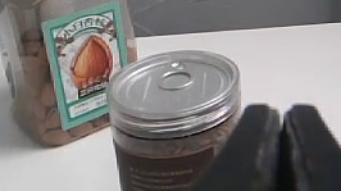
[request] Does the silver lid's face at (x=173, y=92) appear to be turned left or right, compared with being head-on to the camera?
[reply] left
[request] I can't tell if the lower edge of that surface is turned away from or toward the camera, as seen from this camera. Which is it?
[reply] toward
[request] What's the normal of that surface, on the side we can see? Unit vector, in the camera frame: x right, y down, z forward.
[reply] (-0.12, -0.86, -0.50)
